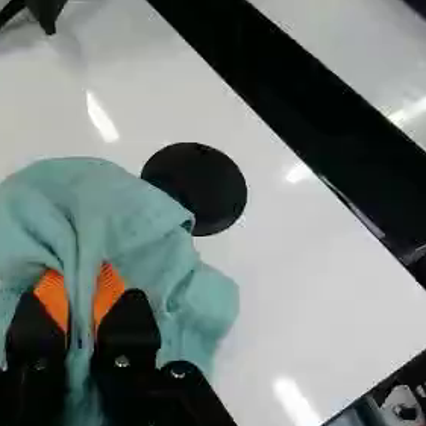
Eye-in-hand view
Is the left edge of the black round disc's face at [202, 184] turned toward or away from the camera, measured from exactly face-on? Toward
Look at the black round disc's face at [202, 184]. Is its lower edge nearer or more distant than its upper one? Nearer
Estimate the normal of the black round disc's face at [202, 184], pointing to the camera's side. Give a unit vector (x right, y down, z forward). x=0.27, y=-0.41, z=-0.87
